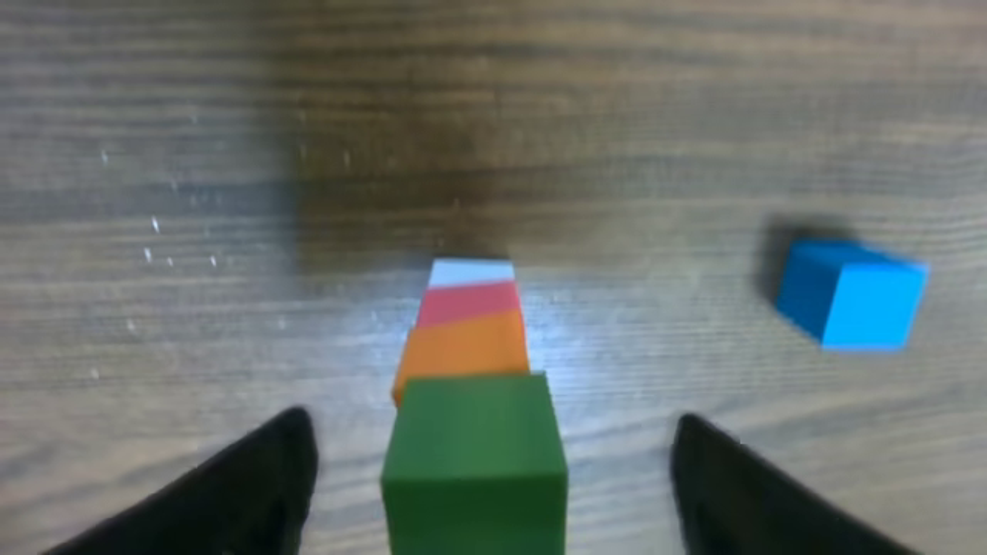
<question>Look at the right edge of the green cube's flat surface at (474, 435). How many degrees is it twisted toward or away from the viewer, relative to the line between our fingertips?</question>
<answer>toward by 4°</answer>
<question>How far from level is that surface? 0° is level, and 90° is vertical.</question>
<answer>86°</answer>
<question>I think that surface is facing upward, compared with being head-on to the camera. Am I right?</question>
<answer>yes</answer>
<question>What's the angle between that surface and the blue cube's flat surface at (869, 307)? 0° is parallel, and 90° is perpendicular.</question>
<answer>86°</answer>
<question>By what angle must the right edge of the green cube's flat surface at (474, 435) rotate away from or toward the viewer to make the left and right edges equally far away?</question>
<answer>turn it away from the viewer by 5°</answer>
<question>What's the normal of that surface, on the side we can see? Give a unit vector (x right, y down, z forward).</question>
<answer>(-0.04, -0.92, -0.39)</answer>
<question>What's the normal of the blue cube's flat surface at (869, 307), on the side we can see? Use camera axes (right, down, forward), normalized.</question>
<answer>(0.00, 0.32, -0.95)</answer>
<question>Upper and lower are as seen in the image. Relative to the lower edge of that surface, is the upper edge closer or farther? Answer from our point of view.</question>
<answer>closer</answer>
